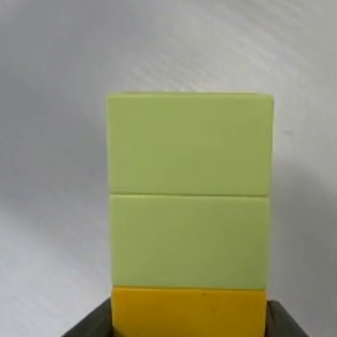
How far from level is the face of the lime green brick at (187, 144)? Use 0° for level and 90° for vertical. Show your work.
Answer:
Normal (right, down, forward): [-0.14, 0.11, -0.98]
Up: [-0.21, -0.06, -0.98]
Result: 10 degrees.
